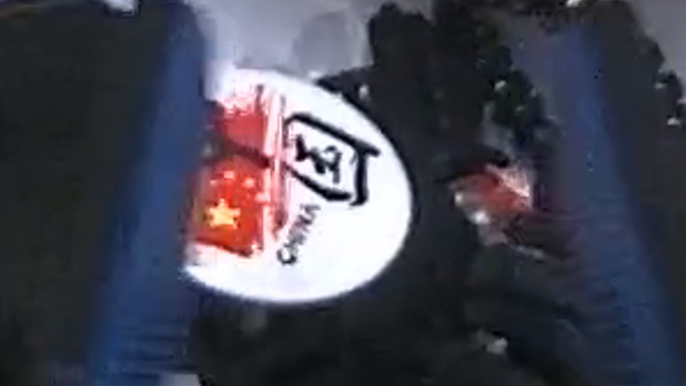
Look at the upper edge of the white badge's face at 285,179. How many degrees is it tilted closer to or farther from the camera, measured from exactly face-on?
37 degrees farther
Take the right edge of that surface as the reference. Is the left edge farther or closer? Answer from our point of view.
closer
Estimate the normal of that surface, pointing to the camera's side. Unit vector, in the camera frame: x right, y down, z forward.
[0.24, -0.58, -0.78]
